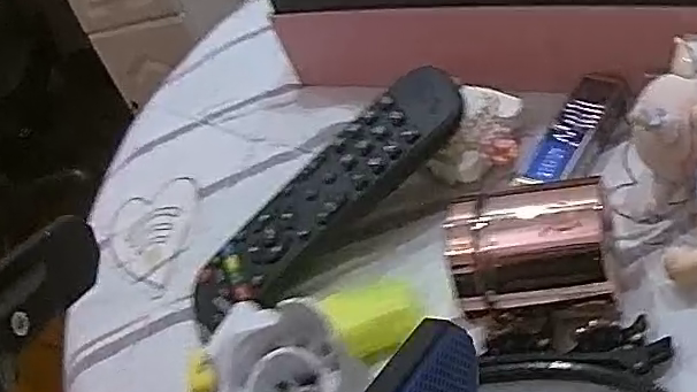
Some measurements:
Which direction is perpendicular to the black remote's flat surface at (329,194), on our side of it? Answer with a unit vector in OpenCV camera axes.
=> (-0.57, -0.50, -0.65)
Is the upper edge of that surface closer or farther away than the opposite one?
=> Farther away
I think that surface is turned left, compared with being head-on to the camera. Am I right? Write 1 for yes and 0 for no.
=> 1
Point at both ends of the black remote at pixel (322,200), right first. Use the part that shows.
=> (456,82) and (198,325)
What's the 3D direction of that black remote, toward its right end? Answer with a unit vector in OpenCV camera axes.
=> (0.75, -0.64, -0.16)
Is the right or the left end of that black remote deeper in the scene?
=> The left end
